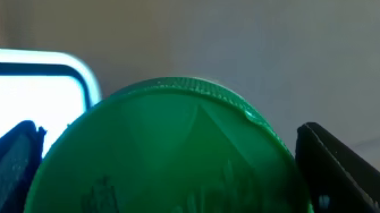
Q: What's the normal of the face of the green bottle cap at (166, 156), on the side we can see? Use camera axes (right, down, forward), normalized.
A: (0.02, 0.23, -0.97)
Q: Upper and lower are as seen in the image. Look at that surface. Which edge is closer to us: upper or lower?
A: Upper.
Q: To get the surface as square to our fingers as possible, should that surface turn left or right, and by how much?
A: 0°.
